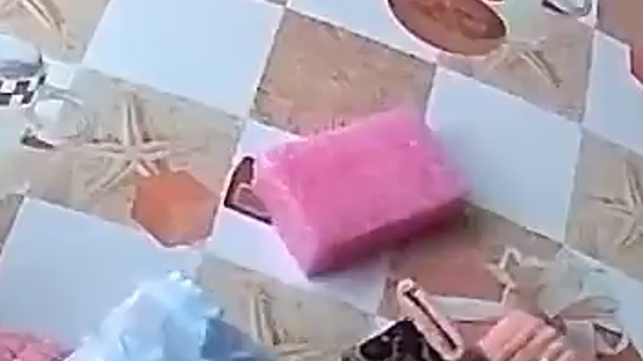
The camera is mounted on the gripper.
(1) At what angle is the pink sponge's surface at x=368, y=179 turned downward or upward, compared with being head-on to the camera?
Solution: 33 degrees up.
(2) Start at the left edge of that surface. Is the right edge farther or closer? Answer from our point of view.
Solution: Farther.
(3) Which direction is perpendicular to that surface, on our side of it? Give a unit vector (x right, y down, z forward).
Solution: (0.26, -0.51, -0.82)
